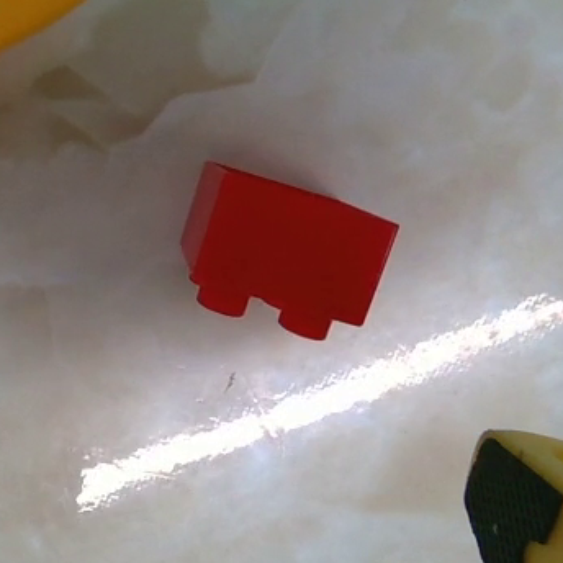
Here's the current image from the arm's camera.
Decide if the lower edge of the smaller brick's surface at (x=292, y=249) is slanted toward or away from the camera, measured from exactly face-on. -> Away from the camera.
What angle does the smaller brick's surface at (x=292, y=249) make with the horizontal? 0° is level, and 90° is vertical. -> 2°.
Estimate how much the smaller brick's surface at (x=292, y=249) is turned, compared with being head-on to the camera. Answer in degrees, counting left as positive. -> -13
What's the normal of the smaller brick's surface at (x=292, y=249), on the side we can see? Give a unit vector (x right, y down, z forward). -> (0.20, 0.25, -0.95)
